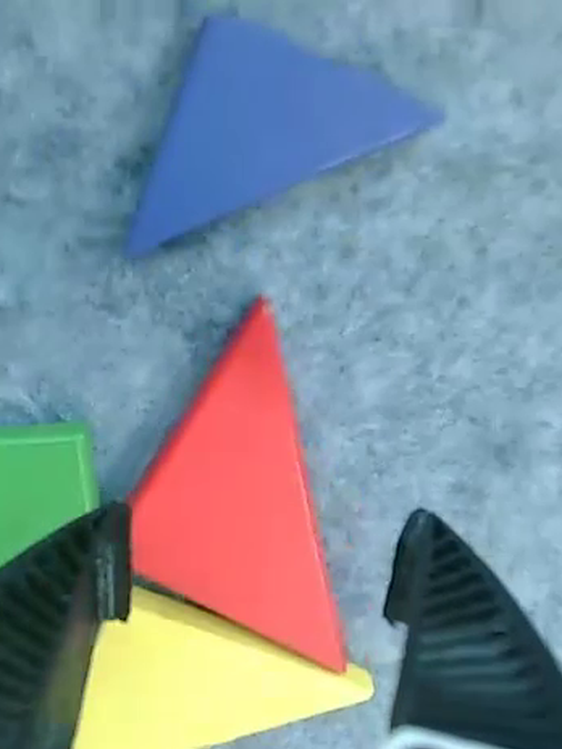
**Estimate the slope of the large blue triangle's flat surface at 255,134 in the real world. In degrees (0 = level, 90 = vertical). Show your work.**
Normal (right, down, forward): [0.12, 0.32, -0.94]
Up: [0.11, 0.30, -0.95]
Result: 1°.

